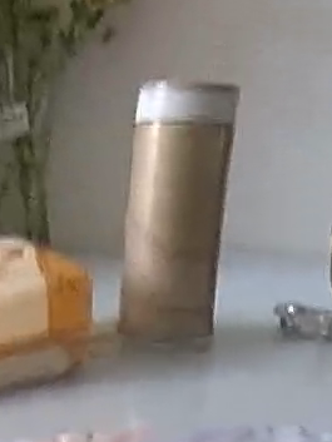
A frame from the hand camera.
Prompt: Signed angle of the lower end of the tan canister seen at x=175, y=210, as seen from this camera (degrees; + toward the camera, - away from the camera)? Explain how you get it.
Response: Ends: lower x=168, y=342; upper x=187, y=80
Axis, upper to lower (right, down, forward): [-0.03, 1.00, 0.09]
Result: -4

